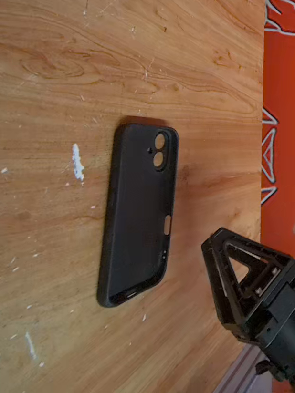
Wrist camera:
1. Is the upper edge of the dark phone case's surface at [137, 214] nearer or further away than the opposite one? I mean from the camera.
nearer
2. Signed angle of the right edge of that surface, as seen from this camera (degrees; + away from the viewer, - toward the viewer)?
52
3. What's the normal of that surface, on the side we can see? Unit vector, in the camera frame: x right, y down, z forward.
(0.80, 0.08, -0.60)
